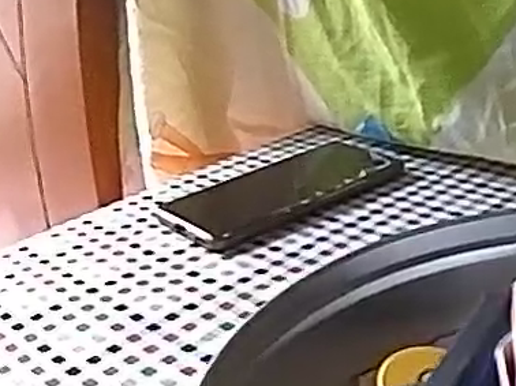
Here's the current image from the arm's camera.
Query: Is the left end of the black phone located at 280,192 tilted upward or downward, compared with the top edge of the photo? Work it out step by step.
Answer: Ends: left 163,236; right 398,150
Result: downward
